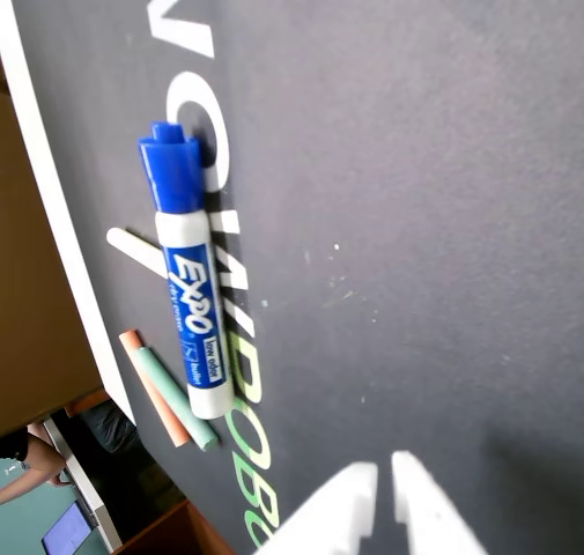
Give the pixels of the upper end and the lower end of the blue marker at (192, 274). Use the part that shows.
(166, 123) and (216, 417)

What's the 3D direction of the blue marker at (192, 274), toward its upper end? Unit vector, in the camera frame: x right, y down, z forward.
(-0.05, -0.91, -0.41)

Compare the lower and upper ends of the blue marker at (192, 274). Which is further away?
Lower

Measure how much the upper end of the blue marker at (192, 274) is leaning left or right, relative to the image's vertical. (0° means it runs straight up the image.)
10° left

